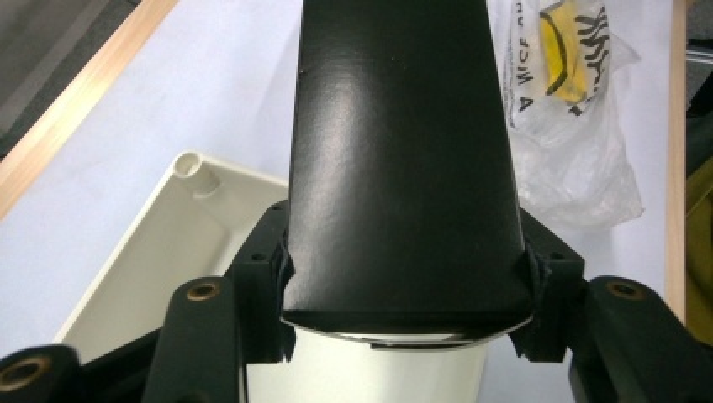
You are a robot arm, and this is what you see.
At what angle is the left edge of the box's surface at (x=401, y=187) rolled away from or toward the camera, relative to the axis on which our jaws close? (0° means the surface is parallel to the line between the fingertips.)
2 degrees away.

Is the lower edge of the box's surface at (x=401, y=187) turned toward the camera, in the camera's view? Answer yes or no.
Yes.

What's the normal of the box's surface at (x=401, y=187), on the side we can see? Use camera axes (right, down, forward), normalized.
(-0.04, -0.36, -0.93)

